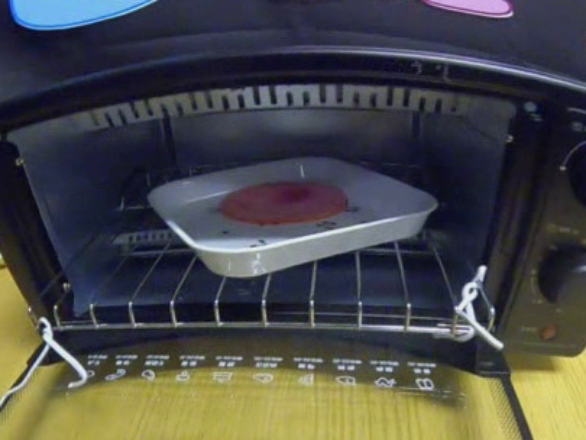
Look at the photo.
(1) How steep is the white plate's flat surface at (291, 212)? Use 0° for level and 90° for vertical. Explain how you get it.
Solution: Normal (right, down, forward): (-0.02, -0.86, -0.50)
Up: (-0.04, -0.91, -0.42)
Result: 6 degrees
